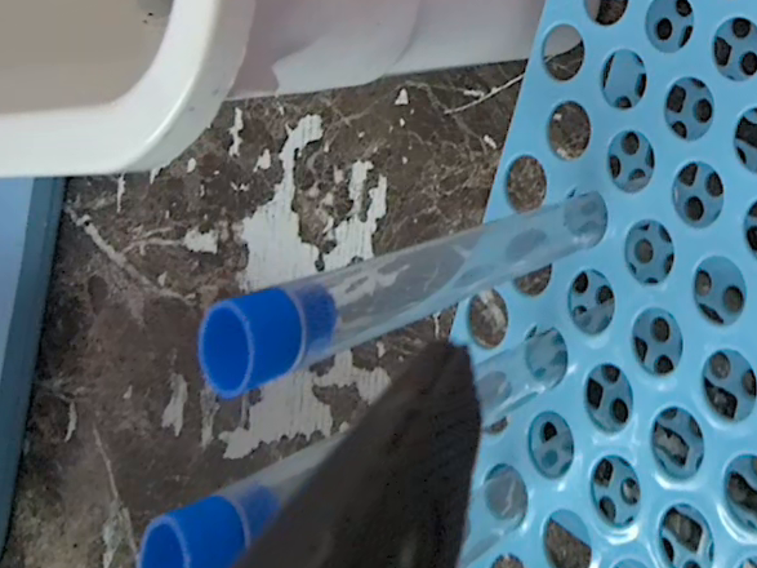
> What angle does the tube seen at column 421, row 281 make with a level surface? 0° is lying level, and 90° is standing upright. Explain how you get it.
Ends: right column 606, row 211; left column 200, row 364
Axis, left to right (right, down, forward): x=0.67, y=-0.18, z=0.72
Up: x=-0.73, y=0.14, z=-0.67
Result: 86 degrees.
